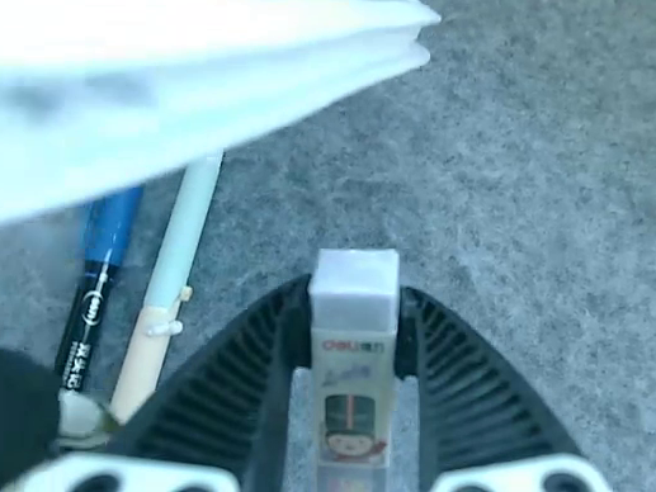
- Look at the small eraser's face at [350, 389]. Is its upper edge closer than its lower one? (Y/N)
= Y
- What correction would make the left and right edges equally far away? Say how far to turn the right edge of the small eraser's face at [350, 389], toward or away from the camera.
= turn it away from the camera by 5 deg
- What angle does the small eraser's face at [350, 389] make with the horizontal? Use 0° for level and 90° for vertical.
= 46 deg
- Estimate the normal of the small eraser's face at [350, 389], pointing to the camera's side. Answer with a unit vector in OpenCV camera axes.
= (-0.10, 0.48, -0.87)
